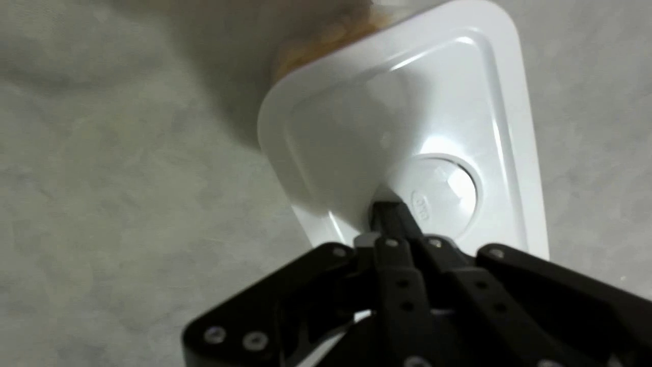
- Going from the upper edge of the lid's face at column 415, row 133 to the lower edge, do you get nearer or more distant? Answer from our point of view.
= More distant.
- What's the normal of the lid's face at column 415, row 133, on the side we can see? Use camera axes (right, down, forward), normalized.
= x=0.04, y=0.46, z=-0.89
